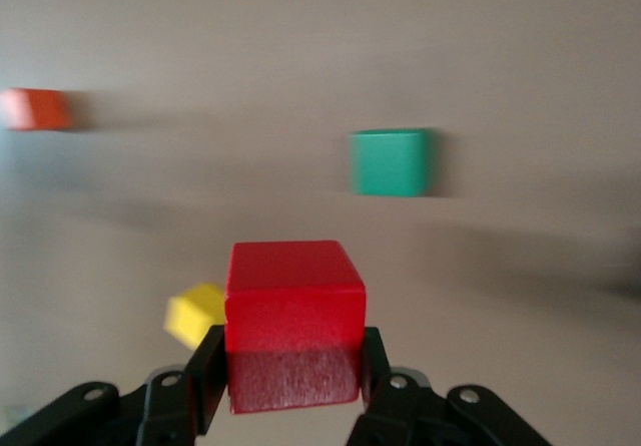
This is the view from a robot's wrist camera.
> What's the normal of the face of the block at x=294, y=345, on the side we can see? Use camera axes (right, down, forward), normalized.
(0.10, 0.25, -0.96)
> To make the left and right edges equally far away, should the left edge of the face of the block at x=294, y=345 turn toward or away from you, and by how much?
Turn it away from me by 3°.
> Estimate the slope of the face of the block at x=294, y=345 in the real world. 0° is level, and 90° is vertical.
33°.
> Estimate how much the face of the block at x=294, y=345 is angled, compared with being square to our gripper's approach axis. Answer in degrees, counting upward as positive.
-5
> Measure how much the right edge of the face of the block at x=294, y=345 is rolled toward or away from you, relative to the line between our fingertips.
Away by 5°.
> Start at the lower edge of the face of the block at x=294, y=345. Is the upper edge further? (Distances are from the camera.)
No.
